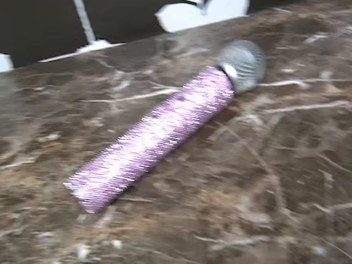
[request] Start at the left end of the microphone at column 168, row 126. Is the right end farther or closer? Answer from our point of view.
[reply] Farther
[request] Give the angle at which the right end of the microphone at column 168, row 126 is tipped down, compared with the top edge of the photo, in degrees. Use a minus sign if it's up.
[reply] -39
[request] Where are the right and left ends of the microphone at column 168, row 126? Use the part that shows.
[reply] column 261, row 49 and column 77, row 200
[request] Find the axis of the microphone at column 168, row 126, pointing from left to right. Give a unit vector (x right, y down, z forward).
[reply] (0.76, -0.58, 0.30)
